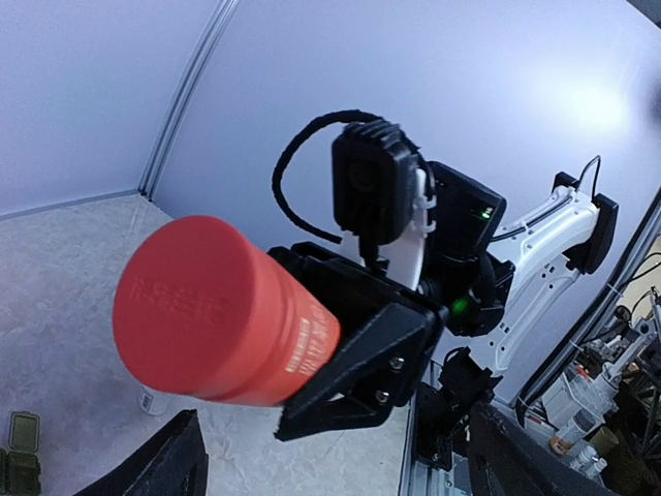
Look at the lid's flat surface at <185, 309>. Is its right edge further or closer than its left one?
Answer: Closer.
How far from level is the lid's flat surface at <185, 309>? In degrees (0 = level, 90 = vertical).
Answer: 57°.
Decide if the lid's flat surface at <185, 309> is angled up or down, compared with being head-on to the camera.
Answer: Up.
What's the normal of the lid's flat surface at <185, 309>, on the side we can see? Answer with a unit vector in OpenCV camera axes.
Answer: (-0.14, -0.39, -0.91)
